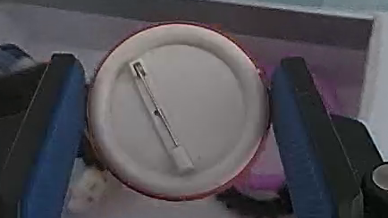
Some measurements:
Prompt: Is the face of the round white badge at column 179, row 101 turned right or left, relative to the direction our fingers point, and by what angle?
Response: 6 degrees left

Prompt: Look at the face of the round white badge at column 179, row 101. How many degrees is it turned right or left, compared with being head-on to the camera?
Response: 4 degrees left

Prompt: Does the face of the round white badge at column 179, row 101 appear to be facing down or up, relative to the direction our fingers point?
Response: up

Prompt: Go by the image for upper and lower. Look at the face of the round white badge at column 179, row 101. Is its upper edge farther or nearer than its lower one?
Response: farther

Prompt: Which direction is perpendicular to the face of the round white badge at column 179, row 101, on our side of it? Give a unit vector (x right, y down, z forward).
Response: (-0.05, -0.17, -0.99)

